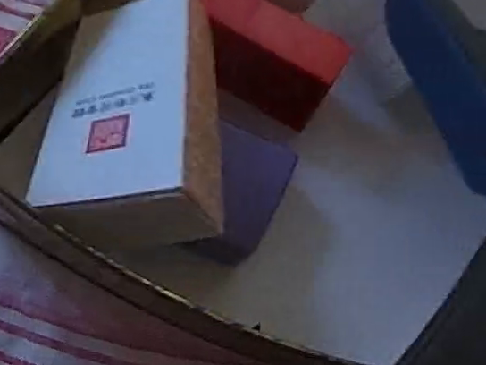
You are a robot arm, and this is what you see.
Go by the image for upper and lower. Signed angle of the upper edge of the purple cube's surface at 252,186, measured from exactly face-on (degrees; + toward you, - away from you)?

-21

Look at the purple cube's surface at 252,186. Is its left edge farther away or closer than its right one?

closer

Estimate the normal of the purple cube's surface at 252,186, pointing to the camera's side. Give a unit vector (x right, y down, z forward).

x=0.23, y=-0.35, z=-0.91

